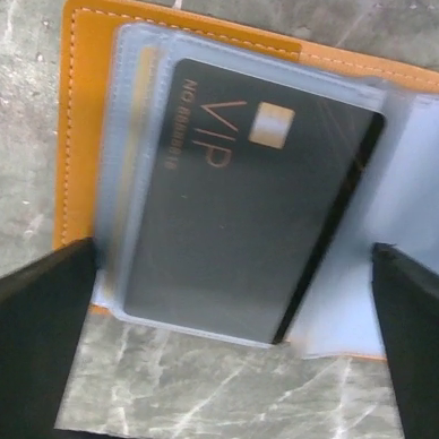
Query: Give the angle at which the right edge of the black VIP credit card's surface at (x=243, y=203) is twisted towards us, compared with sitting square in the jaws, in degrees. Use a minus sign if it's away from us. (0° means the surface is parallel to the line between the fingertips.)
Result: -1
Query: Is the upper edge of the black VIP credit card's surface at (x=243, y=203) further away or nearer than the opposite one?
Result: Nearer.
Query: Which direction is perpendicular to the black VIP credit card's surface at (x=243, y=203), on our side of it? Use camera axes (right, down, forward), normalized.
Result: x=-0.04, y=0.53, z=-0.85
